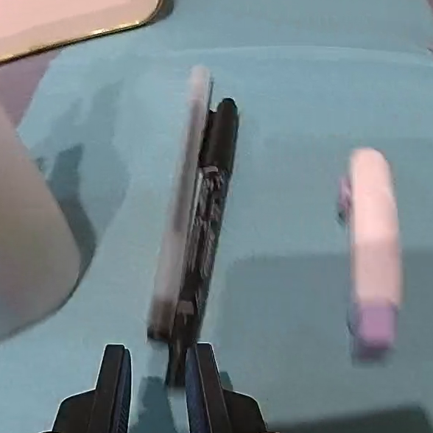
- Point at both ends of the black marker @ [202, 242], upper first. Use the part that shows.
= [226, 98] and [175, 386]
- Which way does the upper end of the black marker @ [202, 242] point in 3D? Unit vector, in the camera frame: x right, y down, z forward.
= [0.13, -0.82, 0.56]
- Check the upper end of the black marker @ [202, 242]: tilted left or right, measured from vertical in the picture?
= right
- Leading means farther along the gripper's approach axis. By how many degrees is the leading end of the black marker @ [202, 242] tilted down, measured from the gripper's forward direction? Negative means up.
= -45
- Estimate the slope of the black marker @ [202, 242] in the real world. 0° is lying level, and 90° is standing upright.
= 1°
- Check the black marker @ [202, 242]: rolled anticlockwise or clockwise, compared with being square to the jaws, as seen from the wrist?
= clockwise
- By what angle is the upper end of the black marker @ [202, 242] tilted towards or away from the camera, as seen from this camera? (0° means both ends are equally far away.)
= away by 35°
